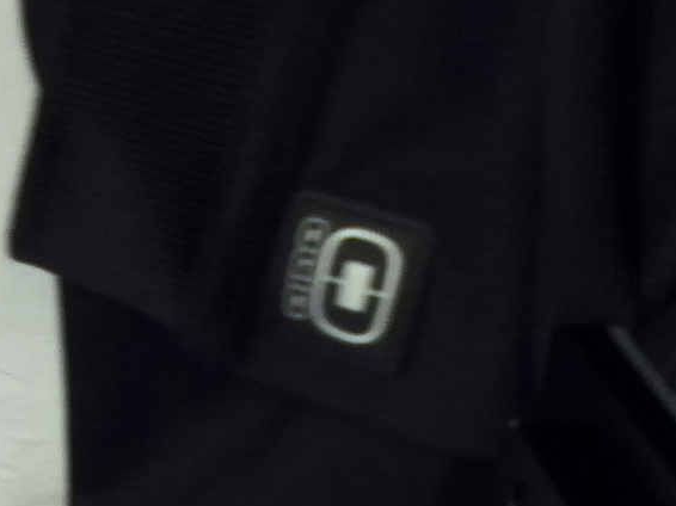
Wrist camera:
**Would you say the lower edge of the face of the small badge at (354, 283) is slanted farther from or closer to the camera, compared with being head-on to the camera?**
farther

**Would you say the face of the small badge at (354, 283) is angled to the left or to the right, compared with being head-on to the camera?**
left

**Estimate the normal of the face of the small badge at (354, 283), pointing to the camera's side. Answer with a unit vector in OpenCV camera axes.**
x=-0.23, y=0.20, z=-0.95

